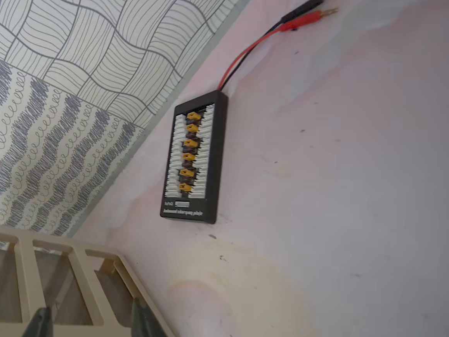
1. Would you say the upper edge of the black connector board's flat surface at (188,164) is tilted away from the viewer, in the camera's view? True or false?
True.
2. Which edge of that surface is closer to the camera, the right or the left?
The right edge.
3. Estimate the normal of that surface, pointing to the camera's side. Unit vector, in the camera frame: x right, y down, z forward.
(-0.56, -0.28, -0.78)
